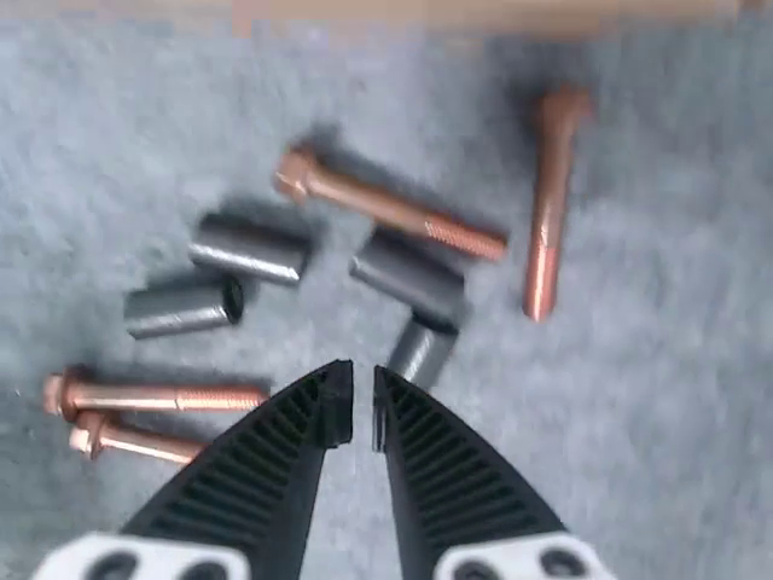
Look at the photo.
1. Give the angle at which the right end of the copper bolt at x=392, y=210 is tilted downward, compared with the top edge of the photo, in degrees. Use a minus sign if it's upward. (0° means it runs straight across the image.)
21
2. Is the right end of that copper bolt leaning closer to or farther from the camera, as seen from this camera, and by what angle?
farther by 8 degrees
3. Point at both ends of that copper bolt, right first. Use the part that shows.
x=504, y=253 and x=278, y=166
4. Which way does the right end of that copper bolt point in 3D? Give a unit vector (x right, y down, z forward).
[0.93, 0.33, 0.17]
